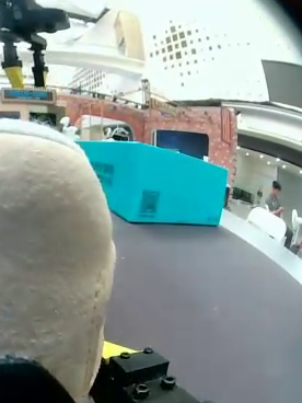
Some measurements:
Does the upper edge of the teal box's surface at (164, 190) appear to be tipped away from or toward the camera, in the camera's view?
Toward.
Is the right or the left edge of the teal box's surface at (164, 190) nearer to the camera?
Left.
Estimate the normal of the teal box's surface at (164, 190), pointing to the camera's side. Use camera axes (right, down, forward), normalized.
x=0.61, y=0.24, z=-0.76
